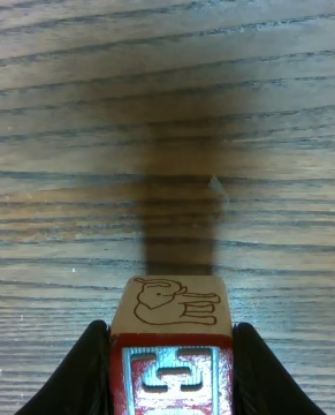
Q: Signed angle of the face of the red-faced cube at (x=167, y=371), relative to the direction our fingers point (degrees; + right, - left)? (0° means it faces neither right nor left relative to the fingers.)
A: 2
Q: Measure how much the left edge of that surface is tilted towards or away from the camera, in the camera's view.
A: away from the camera by 1 deg
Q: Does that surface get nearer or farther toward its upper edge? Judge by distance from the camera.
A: nearer
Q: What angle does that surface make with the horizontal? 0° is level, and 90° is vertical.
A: 10 deg
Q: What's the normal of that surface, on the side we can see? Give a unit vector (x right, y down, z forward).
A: x=-0.02, y=0.16, z=-0.99
